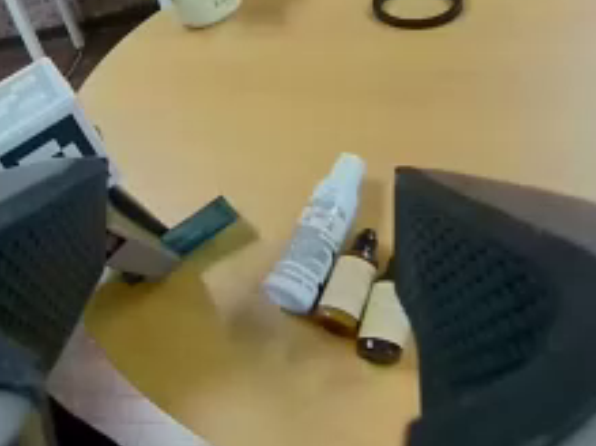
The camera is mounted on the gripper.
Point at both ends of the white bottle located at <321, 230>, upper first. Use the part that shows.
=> <355, 155> and <282, 308>
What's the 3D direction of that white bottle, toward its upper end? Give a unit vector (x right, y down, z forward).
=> (0.41, -0.77, 0.48)
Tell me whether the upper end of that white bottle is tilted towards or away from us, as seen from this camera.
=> Away from us.
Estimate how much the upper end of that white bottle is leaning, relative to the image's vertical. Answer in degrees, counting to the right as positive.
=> 25
